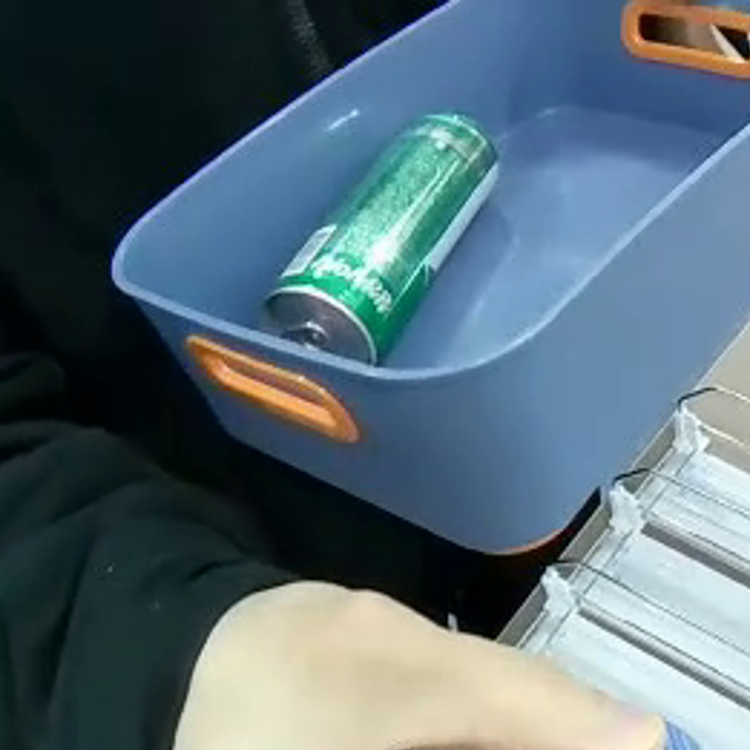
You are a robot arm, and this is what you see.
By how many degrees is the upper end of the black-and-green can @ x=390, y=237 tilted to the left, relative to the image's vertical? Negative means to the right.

-36

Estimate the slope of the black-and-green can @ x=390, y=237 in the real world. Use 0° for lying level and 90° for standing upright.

3 degrees

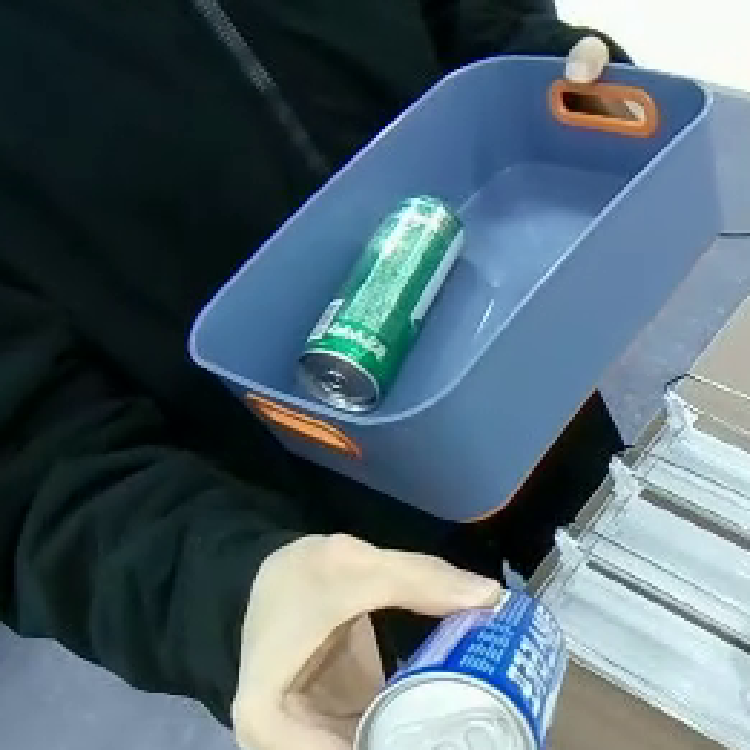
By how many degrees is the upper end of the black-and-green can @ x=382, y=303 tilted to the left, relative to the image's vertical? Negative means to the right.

-31

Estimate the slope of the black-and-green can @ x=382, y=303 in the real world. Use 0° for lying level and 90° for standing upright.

1 degree

